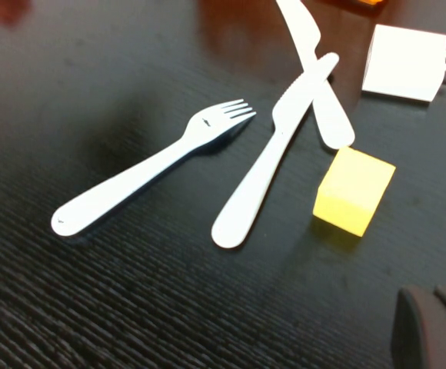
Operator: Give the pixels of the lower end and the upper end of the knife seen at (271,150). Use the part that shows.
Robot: (222,247) and (324,47)
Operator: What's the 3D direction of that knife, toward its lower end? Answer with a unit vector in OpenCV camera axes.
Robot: x=-0.43, y=0.80, z=-0.42
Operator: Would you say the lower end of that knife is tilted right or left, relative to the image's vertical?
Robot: left
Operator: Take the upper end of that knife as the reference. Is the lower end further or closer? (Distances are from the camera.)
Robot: closer
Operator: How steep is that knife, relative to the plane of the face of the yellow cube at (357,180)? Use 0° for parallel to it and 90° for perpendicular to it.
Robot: 4 degrees
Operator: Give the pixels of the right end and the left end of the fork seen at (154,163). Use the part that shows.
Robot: (247,100) and (54,231)
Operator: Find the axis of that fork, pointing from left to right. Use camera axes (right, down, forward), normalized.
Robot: x=0.79, y=-0.58, z=0.20
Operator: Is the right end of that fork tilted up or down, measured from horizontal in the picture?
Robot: up
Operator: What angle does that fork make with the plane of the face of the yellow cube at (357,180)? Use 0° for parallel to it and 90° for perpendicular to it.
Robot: 0 degrees
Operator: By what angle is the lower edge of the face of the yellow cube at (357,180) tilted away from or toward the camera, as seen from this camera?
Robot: toward by 27 degrees
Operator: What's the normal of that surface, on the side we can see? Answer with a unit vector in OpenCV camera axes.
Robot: x=-0.09, y=-0.44, z=-0.90
